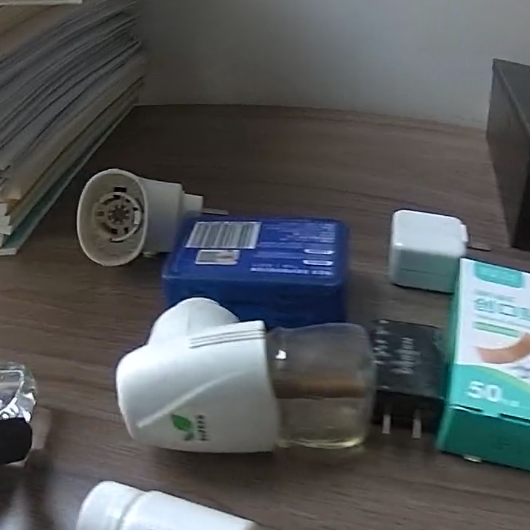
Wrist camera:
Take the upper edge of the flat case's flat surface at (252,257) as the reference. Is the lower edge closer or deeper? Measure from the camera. Closer.
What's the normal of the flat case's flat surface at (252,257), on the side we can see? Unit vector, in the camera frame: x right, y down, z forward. (-0.06, -0.79, -0.61)
